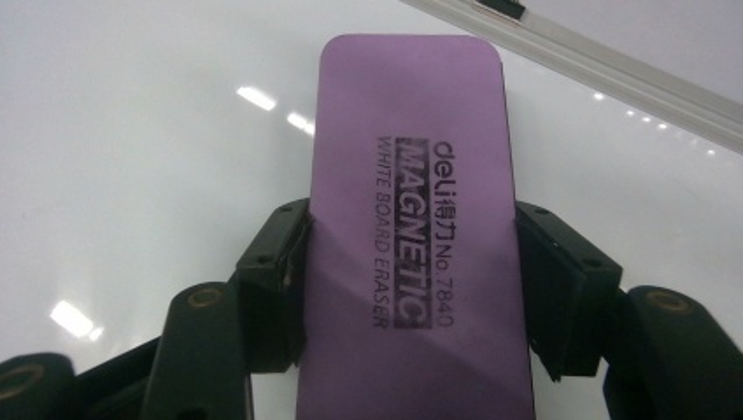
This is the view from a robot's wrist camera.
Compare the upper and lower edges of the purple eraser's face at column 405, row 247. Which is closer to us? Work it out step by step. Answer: Normal (right, down, forward): [-0.02, -0.27, -0.96]
Result: the lower edge
